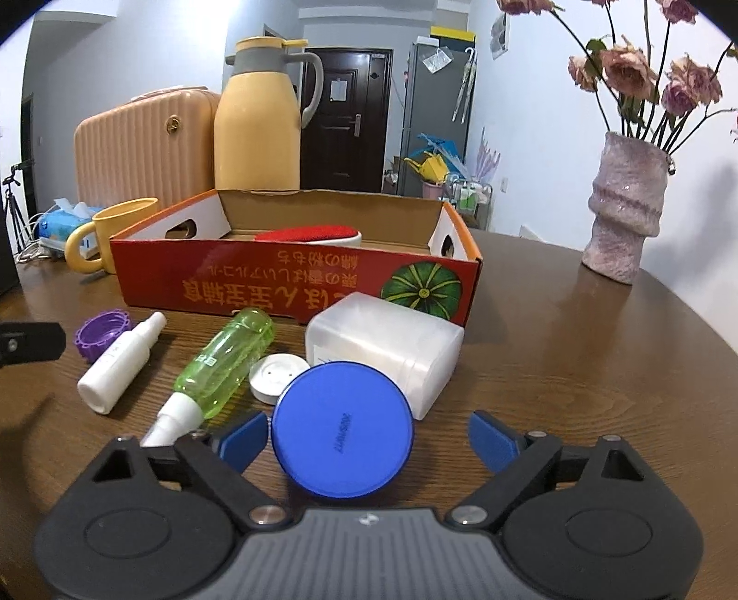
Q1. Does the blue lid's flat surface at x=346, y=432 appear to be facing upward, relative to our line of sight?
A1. yes

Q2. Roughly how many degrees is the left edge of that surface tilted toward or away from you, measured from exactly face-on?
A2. 5 degrees away from me

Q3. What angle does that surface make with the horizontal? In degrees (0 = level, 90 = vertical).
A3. 31 degrees

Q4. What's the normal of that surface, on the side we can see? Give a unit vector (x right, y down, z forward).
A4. (-0.02, -0.51, -0.86)

